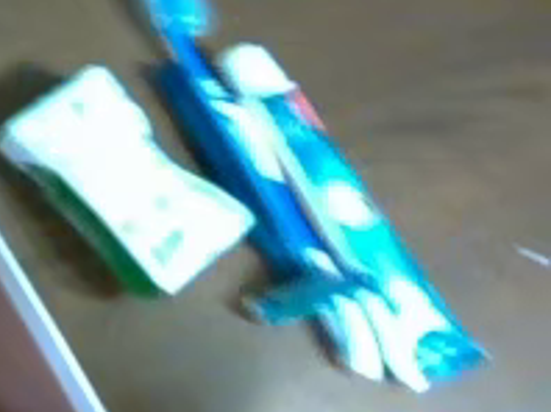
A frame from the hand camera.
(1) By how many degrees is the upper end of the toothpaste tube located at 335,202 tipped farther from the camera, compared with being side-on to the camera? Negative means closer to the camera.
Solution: -1
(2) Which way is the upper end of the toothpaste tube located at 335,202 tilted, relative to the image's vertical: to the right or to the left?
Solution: Left.
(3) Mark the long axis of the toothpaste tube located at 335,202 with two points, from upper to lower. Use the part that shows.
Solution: 236,46 and 453,383
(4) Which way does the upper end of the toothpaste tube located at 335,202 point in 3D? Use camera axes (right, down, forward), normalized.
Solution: x=-0.44, y=-0.90, z=-0.01
